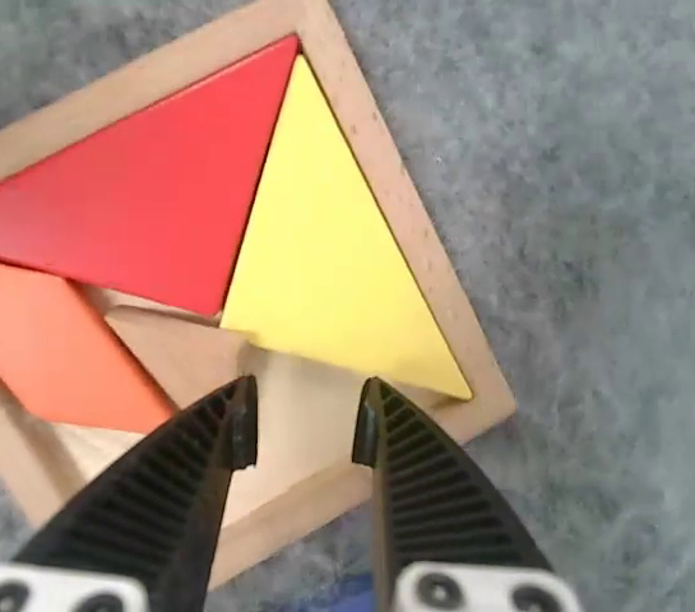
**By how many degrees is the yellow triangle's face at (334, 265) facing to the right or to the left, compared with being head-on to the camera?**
to the right by 13 deg

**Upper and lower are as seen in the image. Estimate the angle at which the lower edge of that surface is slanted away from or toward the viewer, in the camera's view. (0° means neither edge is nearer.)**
away from the viewer by 4 deg

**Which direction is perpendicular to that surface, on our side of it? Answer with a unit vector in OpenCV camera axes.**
[0.25, 0.13, -0.96]

